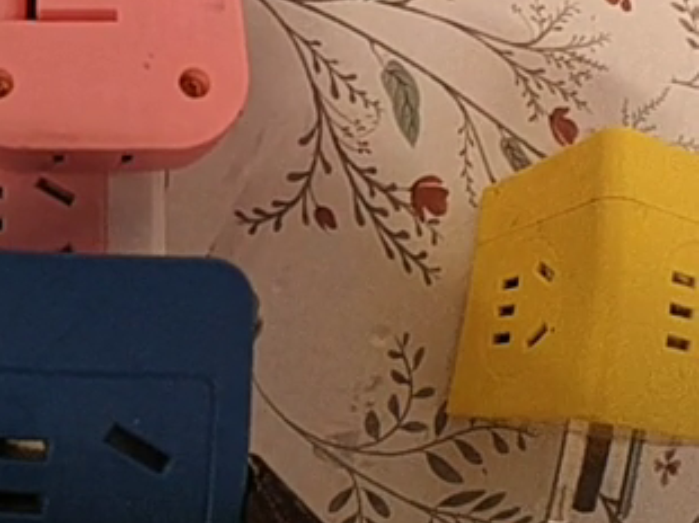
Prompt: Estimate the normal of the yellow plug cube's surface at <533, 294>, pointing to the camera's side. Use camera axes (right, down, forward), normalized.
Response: x=-0.91, y=-0.24, z=-0.34

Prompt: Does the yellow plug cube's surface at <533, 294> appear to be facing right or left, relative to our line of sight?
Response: left

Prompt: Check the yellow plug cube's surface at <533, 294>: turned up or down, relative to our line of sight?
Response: up

